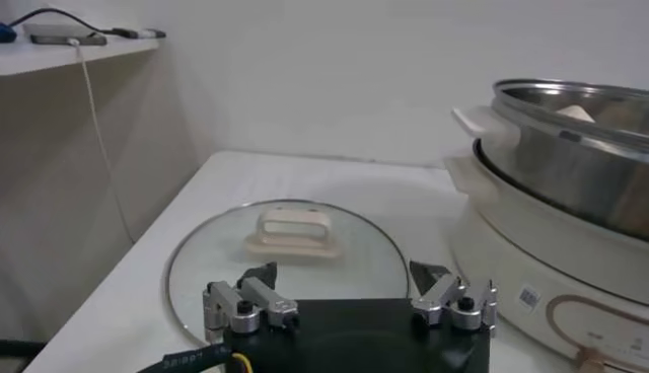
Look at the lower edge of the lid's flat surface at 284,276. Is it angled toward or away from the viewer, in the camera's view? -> toward the viewer
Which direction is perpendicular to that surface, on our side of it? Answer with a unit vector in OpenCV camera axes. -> (0.07, -0.88, -0.48)
